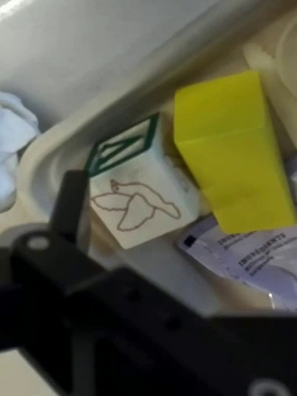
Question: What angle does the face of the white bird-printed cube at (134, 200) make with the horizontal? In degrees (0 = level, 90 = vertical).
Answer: 11 degrees

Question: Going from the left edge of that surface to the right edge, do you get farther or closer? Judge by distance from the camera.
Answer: Closer

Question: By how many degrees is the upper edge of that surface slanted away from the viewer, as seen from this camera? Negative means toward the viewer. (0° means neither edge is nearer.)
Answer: -40

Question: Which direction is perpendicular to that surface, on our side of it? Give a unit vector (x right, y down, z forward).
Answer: (-0.22, 0.63, -0.75)

